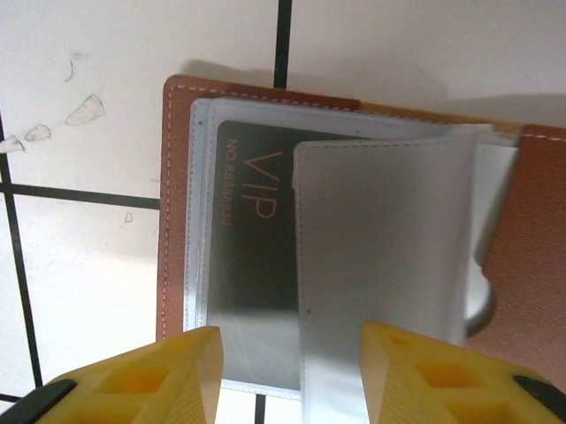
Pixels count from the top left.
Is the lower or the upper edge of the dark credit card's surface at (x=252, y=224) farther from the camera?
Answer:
lower
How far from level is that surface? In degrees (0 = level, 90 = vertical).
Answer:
3 degrees
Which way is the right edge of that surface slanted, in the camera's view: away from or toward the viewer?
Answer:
toward
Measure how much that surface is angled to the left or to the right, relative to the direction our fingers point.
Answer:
11 degrees left
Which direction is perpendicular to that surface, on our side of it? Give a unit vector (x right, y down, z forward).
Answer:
(-0.19, 0.25, -0.95)
